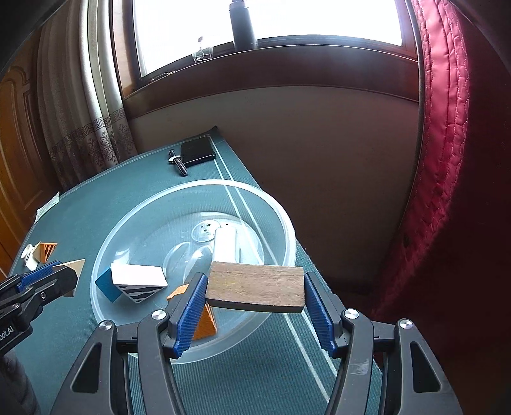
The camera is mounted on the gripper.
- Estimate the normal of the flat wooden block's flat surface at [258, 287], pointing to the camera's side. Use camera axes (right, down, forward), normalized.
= (-0.03, -0.73, -0.69)
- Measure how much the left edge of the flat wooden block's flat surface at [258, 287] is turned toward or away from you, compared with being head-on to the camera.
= away from me by 1°
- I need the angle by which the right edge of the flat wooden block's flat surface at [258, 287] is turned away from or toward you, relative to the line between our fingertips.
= toward me by 2°
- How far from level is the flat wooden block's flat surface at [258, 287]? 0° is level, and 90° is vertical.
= 7°
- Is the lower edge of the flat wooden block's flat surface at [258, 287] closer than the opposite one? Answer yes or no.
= yes
